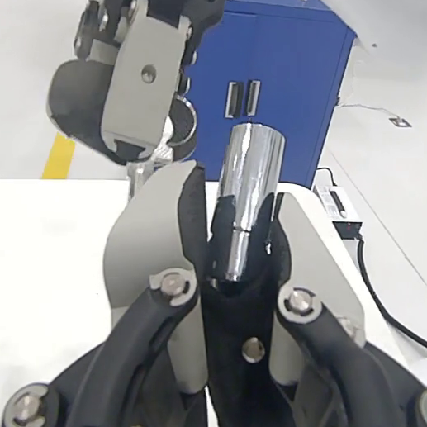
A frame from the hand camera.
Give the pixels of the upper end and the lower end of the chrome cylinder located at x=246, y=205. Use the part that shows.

x=261, y=124 and x=232, y=287

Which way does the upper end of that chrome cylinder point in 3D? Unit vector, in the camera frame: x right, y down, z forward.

(0.19, -0.96, 0.22)

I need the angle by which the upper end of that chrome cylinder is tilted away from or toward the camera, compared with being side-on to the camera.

15° away from the camera

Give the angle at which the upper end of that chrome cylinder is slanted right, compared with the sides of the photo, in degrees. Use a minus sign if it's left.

10

